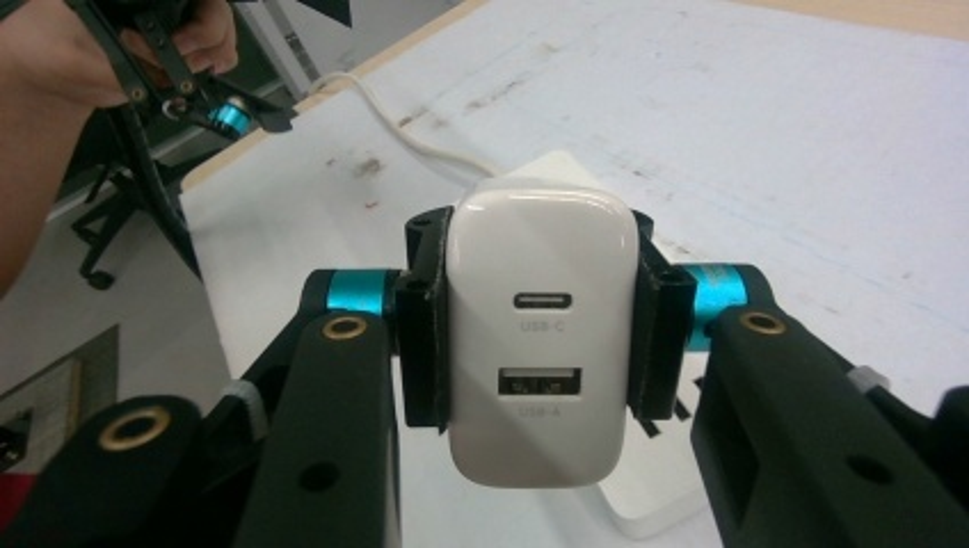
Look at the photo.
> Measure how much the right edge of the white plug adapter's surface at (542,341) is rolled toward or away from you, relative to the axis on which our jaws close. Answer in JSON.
{"direction": "toward", "degrees": 2}
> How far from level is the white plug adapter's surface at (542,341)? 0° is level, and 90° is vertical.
55 degrees.
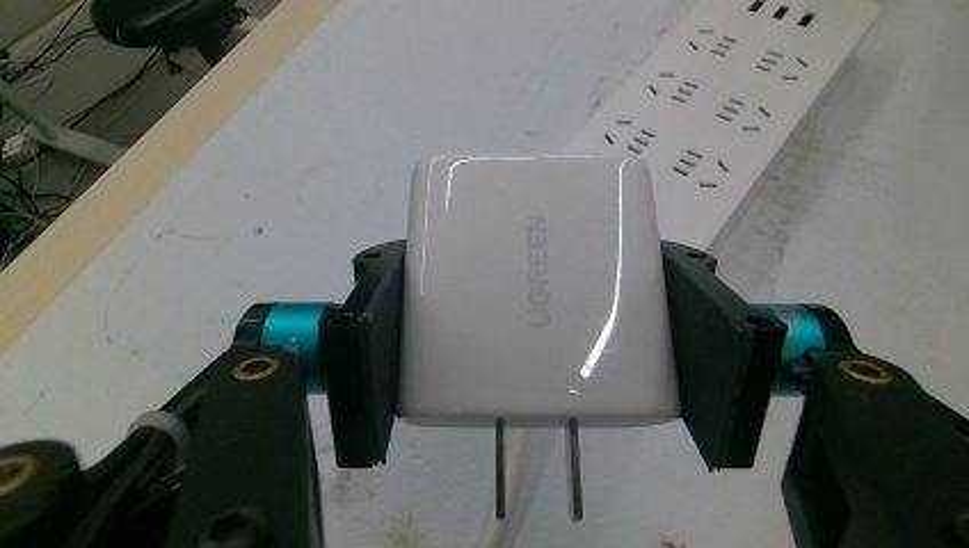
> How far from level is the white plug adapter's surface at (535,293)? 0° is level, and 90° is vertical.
11 degrees.
